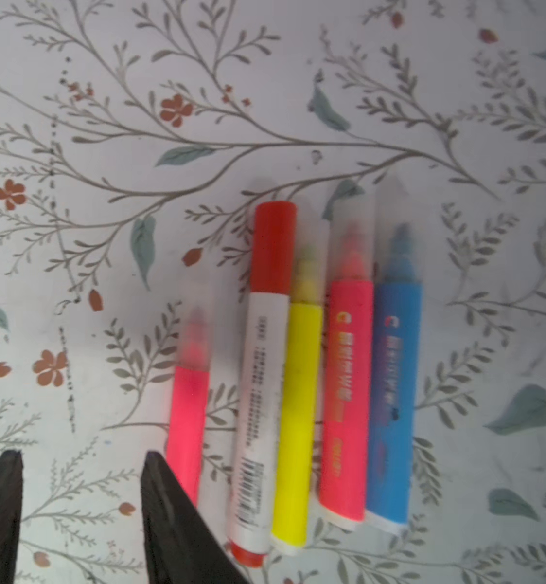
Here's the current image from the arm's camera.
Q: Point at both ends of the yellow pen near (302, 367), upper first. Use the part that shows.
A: (314, 201) and (288, 556)
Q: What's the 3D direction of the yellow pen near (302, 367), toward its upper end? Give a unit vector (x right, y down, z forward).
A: (0.08, -0.99, 0.14)
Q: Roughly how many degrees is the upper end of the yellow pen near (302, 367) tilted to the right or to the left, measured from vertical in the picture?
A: Right by 4°
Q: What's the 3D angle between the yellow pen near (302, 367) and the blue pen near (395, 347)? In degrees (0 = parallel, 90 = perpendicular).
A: 2°
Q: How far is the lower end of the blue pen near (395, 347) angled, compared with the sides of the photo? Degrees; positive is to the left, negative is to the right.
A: 2
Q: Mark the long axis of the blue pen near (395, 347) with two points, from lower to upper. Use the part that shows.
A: (387, 532) and (401, 175)
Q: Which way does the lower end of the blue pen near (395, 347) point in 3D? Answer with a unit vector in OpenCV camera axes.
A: (-0.08, 0.98, -0.17)
